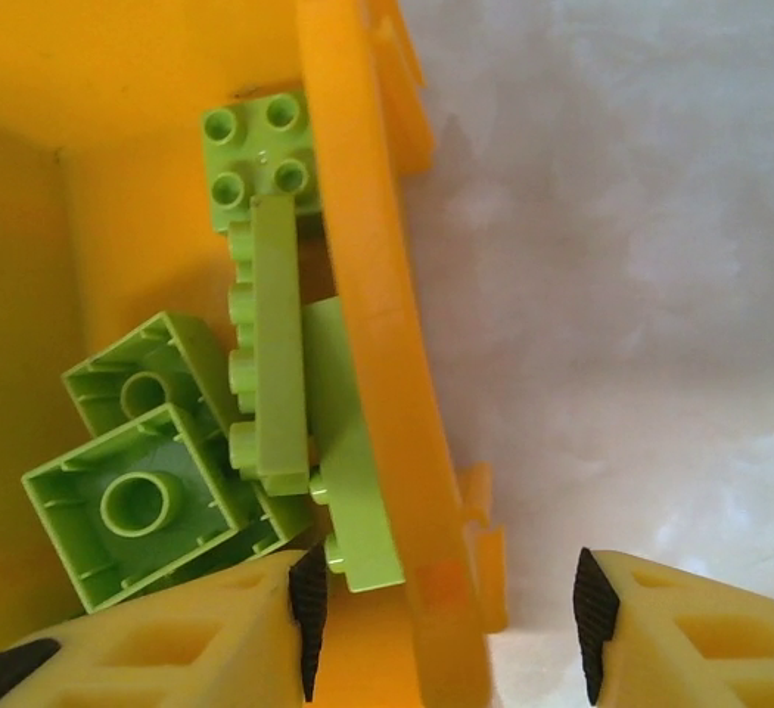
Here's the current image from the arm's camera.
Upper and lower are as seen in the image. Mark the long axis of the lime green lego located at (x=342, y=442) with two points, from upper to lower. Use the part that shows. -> (x=318, y=300) and (x=368, y=590)
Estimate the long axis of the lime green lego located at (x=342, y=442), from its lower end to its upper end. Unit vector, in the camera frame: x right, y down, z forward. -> [-0.17, -0.98, 0.07]
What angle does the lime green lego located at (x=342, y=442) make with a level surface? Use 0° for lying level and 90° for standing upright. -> 0°.
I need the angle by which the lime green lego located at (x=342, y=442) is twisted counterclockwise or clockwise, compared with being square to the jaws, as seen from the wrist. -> Counterclockwise by 11°.
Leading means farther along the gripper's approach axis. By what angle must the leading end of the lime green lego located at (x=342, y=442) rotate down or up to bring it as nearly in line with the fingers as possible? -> Turn it down by 62°.
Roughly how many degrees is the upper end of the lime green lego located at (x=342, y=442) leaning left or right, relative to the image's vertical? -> Left by 10°.
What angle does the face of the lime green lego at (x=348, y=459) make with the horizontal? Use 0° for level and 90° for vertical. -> 1°.
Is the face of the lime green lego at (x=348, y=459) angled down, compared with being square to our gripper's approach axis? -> No.
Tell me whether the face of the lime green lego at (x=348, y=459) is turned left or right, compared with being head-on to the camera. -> Left.
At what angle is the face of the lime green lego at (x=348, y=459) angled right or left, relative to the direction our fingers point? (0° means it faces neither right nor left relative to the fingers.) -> Left by 10°.
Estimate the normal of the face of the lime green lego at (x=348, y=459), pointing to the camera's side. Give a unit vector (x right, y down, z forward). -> [-0.24, -0.03, -0.97]
